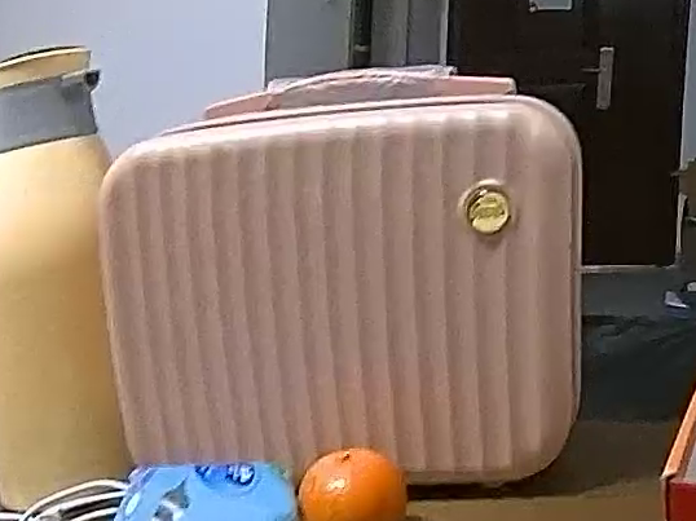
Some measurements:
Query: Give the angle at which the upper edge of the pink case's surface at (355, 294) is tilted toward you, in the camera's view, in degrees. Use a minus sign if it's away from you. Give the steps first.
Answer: Normal (right, down, forward): x=-0.25, y=0.18, z=-0.95
Result: 13
